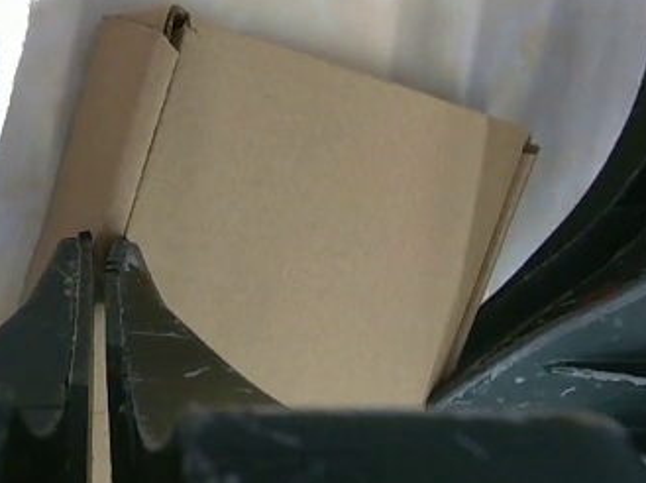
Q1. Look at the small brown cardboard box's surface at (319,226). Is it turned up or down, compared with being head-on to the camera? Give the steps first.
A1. Normal (right, down, forward): [0.69, 0.32, -0.65]
Result: down

